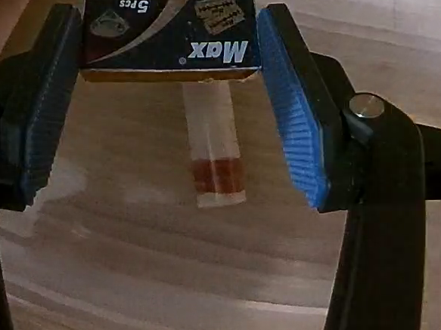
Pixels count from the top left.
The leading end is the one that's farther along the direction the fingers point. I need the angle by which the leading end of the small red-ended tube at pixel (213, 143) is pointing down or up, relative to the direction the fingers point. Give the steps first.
Ends: upper (203, 79); lower (223, 206)
Axis, lower to upper (right, down, forward): (-0.16, -0.98, 0.14)
Fingers: (-0.10, -0.73, 0.67)
Result: 34° up
